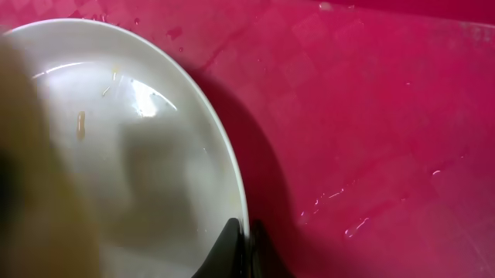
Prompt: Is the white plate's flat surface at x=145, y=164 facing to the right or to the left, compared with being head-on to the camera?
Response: left

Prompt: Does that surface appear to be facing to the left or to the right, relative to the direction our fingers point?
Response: left

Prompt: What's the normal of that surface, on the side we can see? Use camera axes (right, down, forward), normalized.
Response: x=-0.21, y=-0.04, z=-0.98

